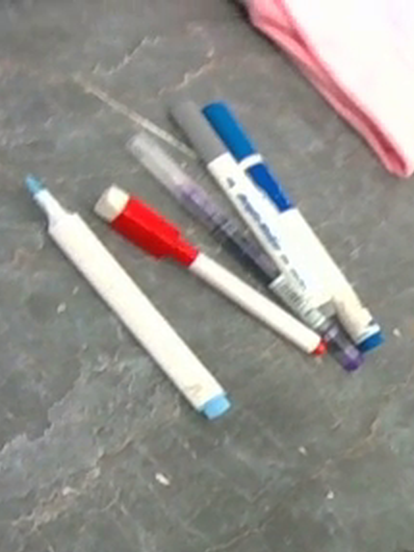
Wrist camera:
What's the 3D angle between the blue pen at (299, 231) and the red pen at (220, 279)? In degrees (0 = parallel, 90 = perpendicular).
36 deg.

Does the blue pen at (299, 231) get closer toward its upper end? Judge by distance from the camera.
No.

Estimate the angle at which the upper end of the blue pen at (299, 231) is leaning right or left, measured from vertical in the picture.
Left by 35 deg.

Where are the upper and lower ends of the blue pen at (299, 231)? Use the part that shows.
(210, 102) and (378, 345)

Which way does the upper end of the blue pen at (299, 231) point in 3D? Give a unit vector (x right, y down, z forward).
x=-0.52, y=-0.82, z=0.24

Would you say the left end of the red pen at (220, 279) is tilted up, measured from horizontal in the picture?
Yes.

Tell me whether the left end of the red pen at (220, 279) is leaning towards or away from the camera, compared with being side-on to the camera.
Towards.

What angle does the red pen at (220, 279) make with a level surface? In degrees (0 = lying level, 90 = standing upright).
3 deg.

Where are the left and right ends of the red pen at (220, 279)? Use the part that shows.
(102, 196) and (323, 352)

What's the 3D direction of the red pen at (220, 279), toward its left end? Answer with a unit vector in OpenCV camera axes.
x=-0.78, y=-0.57, z=-0.26

